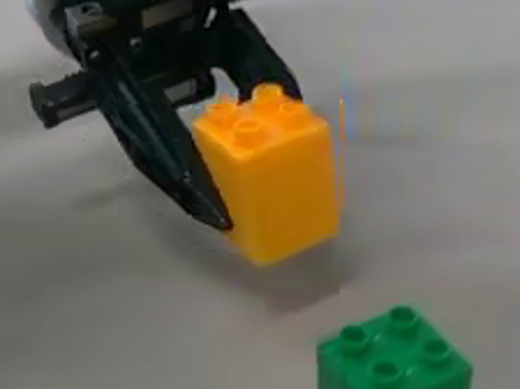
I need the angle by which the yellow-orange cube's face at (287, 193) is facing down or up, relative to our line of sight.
Down by 28 deg
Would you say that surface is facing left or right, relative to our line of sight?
Right
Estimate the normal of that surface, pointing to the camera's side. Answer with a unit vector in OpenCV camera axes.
x=0.42, y=0.42, z=-0.80
